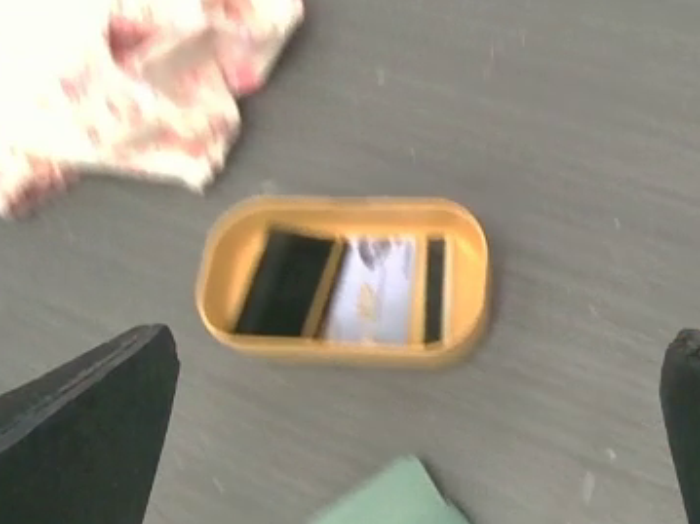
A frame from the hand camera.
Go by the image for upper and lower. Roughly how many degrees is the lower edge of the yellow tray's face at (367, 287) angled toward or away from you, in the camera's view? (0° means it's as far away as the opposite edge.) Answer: 20 degrees toward
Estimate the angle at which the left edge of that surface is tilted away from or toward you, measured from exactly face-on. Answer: 11 degrees away
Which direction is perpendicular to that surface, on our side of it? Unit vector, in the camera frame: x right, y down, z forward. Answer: [-0.20, -0.37, -0.91]
